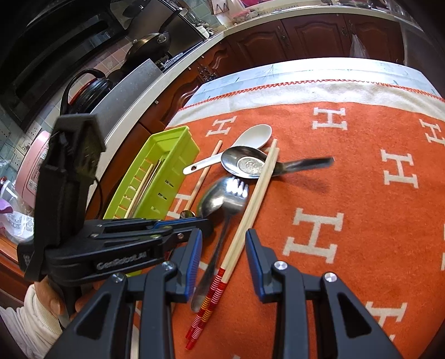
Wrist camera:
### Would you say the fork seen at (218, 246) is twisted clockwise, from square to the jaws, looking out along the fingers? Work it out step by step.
Ends: upper (241, 179); lower (194, 311)
Axis, lower to upper (right, down, forward): [0.33, -0.88, 0.34]
Fingers: [0.00, -0.20, 0.98]
Result: Yes.

